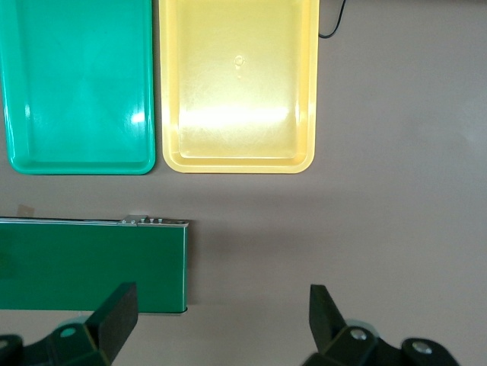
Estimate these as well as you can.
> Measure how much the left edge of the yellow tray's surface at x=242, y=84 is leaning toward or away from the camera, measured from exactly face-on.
1° toward the camera
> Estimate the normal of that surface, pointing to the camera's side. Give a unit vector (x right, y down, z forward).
[0.02, 0.12, -0.99]
